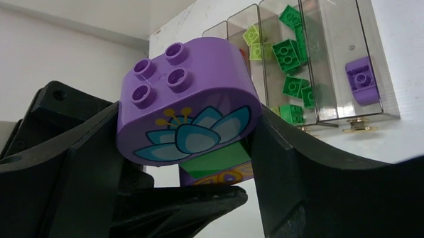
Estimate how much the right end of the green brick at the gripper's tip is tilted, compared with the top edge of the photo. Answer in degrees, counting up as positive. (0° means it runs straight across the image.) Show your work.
Ends: right (247, 150); left (181, 173)
Result: 19

